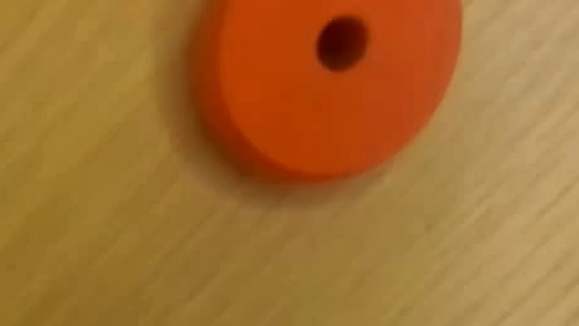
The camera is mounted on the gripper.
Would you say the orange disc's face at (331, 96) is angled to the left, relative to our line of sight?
No

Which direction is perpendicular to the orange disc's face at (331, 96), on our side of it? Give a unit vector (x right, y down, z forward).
[0.38, 0.01, -0.92]

